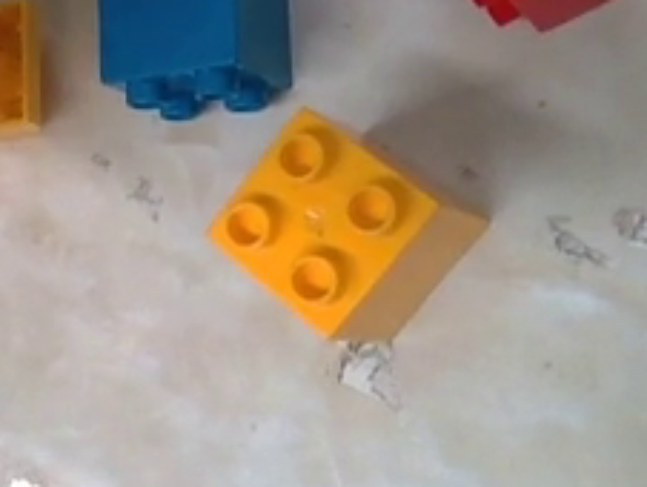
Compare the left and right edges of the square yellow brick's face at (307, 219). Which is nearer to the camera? Right.
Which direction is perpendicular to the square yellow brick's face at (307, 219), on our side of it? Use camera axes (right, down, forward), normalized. (-0.31, -0.10, -0.94)
